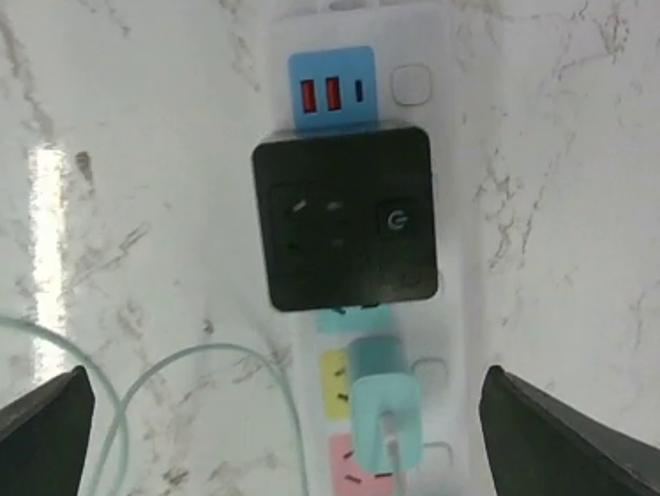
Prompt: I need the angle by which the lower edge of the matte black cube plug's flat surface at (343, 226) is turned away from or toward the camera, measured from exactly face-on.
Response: 12 degrees away

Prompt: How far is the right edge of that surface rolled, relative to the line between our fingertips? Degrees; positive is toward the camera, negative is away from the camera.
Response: 3

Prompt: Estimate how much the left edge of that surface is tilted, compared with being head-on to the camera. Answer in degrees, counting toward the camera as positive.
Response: 1

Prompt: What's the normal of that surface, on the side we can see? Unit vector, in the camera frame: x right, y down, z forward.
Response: (0.00, 0.23, -0.97)

